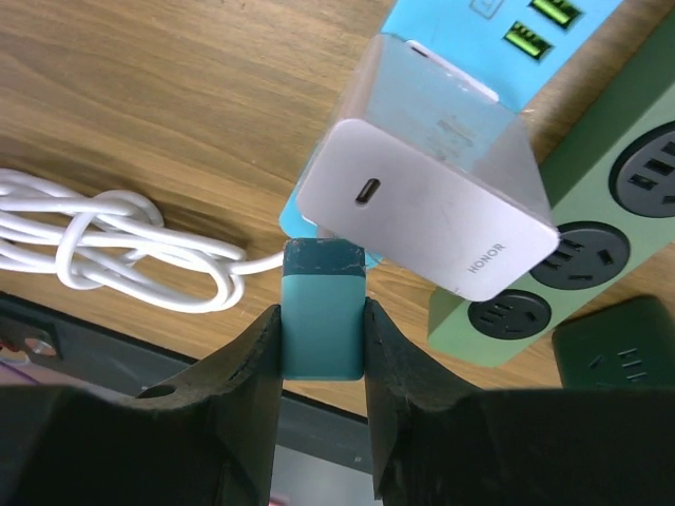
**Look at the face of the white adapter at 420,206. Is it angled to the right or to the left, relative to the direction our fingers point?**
left

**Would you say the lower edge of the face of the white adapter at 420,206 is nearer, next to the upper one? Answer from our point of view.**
no

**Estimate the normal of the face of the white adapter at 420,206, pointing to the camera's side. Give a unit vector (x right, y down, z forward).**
x=-0.19, y=0.64, z=-0.74

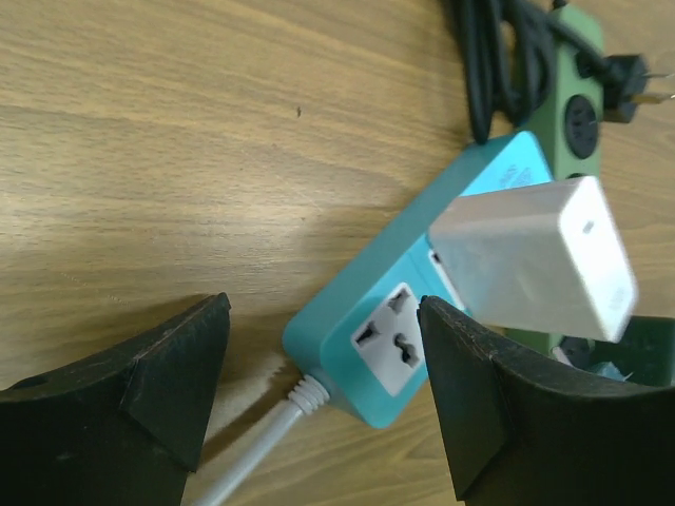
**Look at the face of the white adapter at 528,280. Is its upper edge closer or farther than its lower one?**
closer

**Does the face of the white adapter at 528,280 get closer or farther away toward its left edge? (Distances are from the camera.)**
farther away

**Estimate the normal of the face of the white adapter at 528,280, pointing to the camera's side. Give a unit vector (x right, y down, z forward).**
x=-0.64, y=0.63, z=-0.44

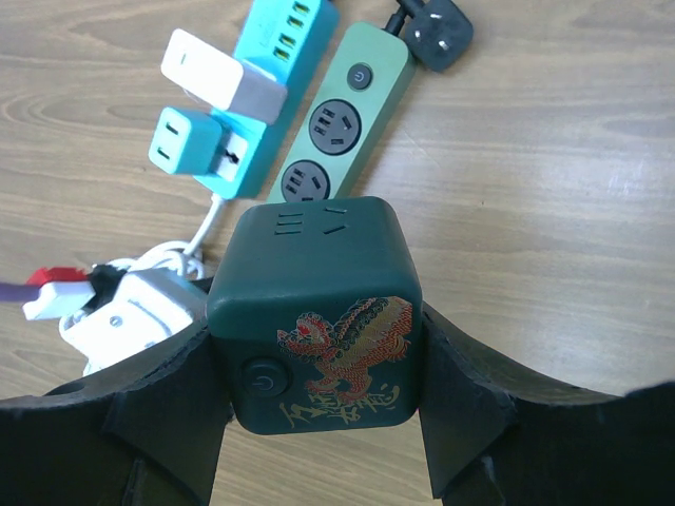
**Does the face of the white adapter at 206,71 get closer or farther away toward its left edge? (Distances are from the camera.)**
farther away

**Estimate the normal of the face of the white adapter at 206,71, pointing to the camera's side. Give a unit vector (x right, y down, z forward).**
x=-0.38, y=0.14, z=-0.92

